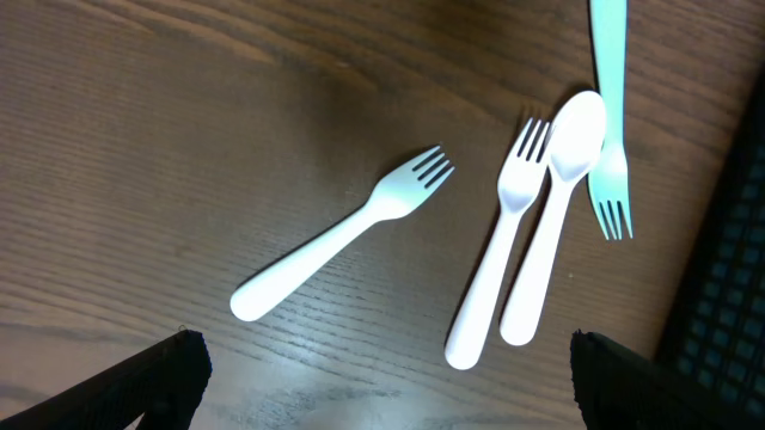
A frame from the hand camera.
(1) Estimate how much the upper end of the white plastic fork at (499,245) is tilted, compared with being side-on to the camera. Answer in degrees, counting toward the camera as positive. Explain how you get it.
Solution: Ends: upper (539,120); lower (458,369)
Axis, lower to upper (right, down, forward): (0.29, -0.95, -0.08)
Result: 4
